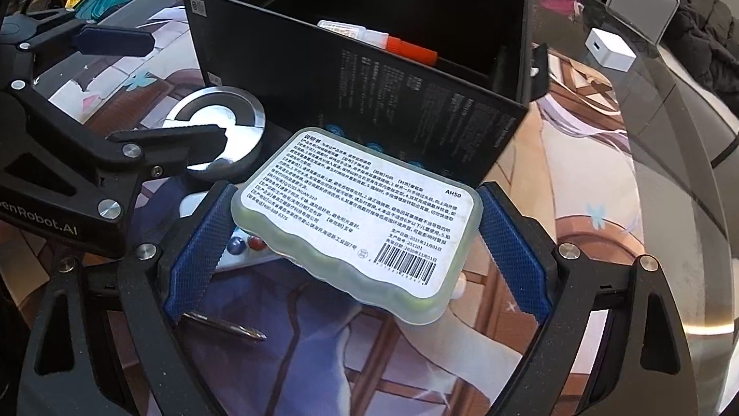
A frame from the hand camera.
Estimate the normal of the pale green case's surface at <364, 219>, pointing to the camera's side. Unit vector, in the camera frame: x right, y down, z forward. (0.03, -0.54, -0.84)
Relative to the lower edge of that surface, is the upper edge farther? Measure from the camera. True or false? true
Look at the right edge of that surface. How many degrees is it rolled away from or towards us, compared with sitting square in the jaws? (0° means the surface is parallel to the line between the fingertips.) 0°
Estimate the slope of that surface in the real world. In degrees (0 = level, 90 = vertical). 8°
